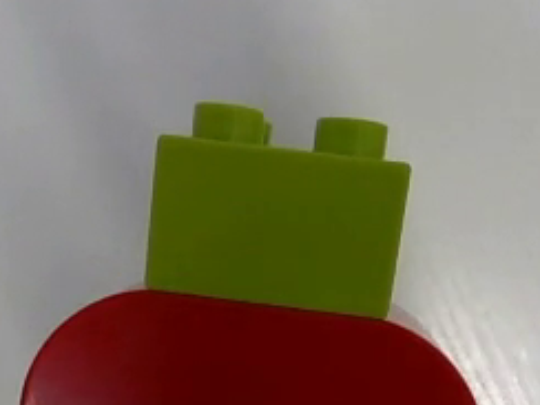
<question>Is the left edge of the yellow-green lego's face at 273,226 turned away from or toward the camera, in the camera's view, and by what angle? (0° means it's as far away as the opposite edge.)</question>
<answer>4 degrees away</answer>
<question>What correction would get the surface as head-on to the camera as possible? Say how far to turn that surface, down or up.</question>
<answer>0 degrees</answer>
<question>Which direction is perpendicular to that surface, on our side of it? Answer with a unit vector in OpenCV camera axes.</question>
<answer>x=-0.07, y=-0.03, z=-1.00</answer>
